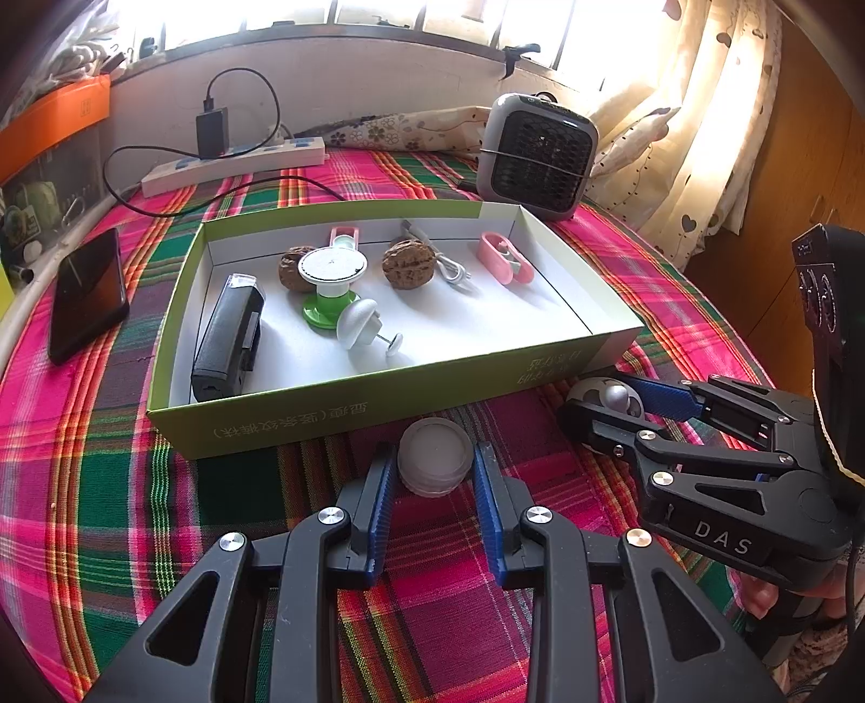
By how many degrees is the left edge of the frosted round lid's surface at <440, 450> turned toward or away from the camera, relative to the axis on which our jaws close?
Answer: Toward the camera by 7 deg.
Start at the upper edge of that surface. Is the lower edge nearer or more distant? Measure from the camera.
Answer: Nearer.
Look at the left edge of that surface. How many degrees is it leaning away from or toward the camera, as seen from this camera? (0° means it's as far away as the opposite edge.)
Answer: Toward the camera by 9 deg.
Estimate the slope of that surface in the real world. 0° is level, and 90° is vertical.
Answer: 5 deg.
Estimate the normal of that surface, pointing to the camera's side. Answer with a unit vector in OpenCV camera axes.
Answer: x=0.13, y=-0.62, z=-0.77
